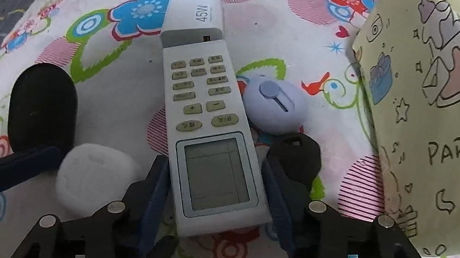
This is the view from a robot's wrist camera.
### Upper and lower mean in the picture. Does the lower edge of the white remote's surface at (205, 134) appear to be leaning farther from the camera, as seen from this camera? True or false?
false

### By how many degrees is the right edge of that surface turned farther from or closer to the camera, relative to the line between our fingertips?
2 degrees closer to the camera

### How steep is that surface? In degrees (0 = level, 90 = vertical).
1 degree

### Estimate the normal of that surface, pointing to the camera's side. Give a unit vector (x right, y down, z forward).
[0.02, -0.46, -0.89]

